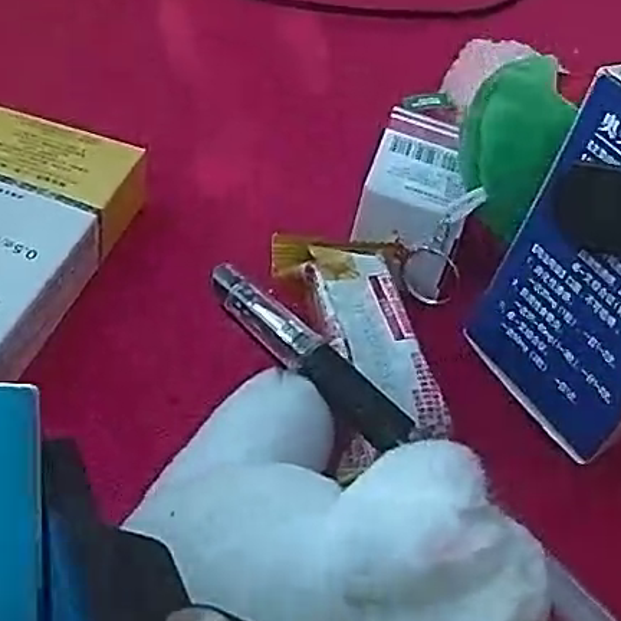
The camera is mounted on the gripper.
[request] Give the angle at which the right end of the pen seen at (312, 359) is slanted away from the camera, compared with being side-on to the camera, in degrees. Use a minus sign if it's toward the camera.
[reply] -21
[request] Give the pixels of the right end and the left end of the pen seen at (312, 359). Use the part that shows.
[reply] (411, 447) and (210, 273)
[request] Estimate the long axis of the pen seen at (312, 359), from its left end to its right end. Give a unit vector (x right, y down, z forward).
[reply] [0.72, 0.58, -0.38]
